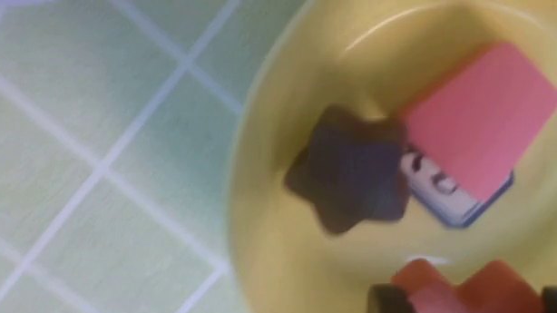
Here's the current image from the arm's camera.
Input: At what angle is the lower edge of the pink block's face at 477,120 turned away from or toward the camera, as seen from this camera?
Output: 3 degrees away
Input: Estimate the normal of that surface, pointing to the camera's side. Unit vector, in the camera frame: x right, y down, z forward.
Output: [0.01, 0.10, -1.00]
